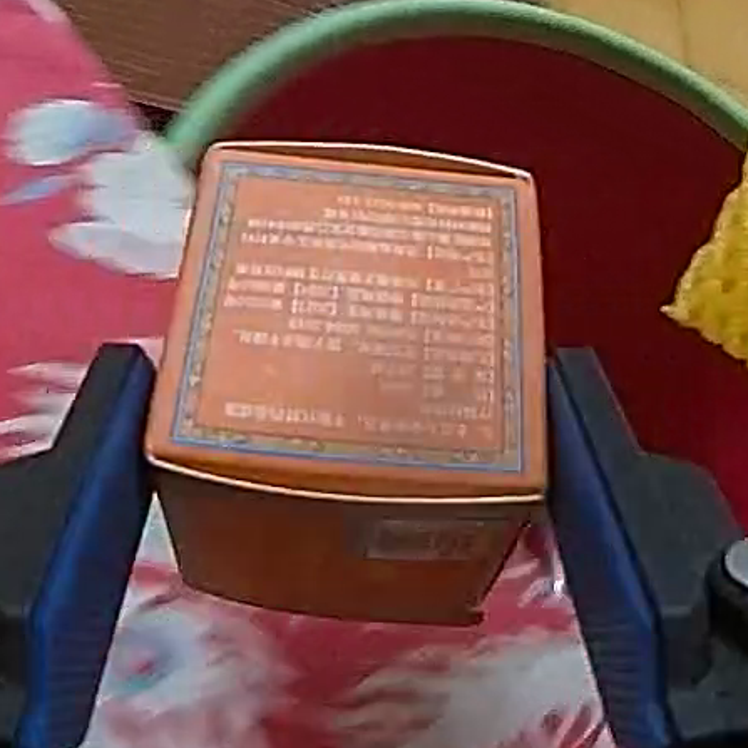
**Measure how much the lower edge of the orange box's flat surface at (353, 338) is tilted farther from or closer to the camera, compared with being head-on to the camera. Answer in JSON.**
{"direction": "closer", "degrees": 30}

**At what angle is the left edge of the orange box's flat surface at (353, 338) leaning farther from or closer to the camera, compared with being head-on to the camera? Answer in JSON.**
{"direction": "closer", "degrees": 7}

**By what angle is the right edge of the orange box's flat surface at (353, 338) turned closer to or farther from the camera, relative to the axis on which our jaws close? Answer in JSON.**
{"direction": "farther", "degrees": 5}

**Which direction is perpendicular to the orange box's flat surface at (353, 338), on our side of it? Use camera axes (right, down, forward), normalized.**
x=0.12, y=-0.47, z=-0.88

